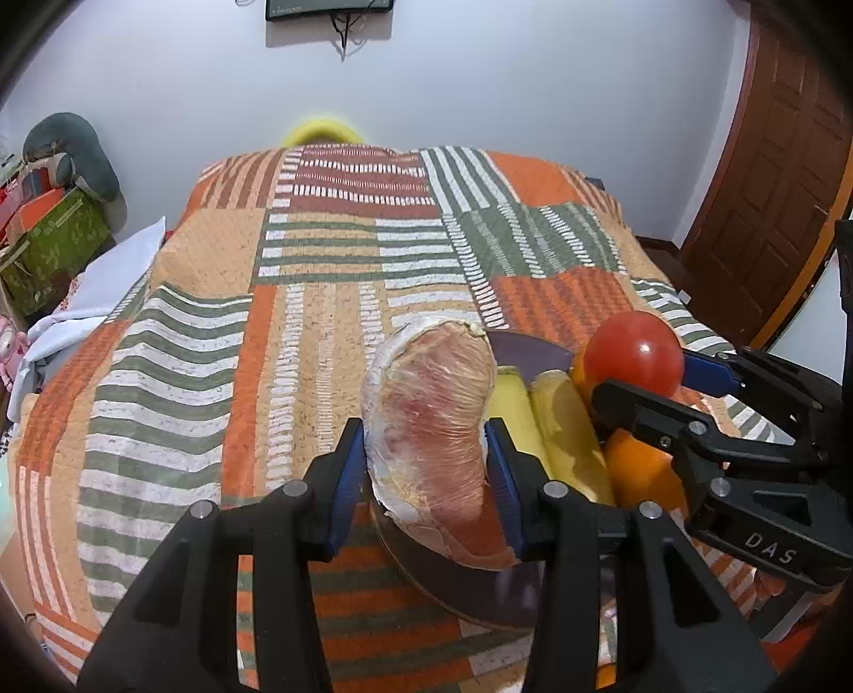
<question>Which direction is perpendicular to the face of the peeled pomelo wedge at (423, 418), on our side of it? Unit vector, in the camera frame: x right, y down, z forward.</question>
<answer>x=-0.14, y=0.14, z=-0.98</answer>
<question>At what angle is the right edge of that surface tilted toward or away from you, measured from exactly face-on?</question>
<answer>Toward me by 9°</answer>
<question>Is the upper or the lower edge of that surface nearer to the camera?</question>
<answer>The upper edge</answer>
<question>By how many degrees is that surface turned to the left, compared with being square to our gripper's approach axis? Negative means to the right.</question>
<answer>9</answer>
